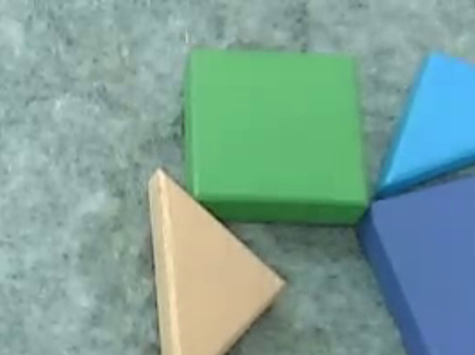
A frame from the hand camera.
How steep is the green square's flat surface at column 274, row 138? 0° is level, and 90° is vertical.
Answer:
2°.
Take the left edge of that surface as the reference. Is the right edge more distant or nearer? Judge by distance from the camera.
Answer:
More distant.
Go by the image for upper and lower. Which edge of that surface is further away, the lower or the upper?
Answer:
The upper edge.
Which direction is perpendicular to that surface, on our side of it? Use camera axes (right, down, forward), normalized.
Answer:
(0.22, -0.51, -0.83)
